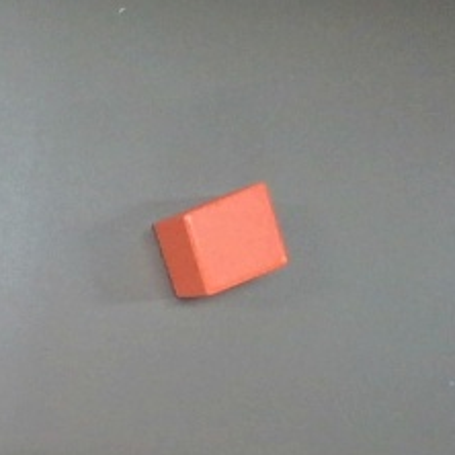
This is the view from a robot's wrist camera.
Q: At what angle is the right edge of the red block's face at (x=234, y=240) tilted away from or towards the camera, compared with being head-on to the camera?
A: away by 27 deg
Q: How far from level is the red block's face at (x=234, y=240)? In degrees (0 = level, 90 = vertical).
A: 3 deg
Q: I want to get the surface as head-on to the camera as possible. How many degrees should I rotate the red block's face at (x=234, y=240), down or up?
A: turn it down by 5 deg
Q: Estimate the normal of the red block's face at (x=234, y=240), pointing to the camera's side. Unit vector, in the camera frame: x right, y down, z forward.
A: x=0.44, y=-0.09, z=-0.89
